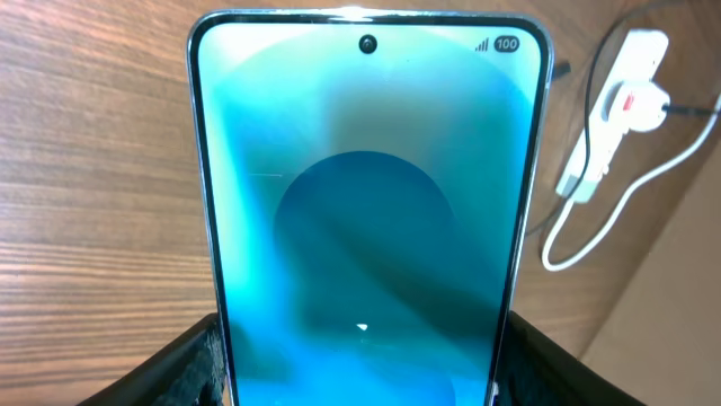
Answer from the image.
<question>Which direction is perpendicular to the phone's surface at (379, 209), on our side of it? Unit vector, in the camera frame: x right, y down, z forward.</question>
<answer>x=-0.01, y=0.31, z=-0.95</answer>
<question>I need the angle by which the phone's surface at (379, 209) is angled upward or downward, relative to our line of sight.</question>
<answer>19 deg downward</answer>
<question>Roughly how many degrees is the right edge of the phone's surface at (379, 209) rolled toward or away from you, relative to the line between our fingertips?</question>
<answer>1 deg toward me</answer>
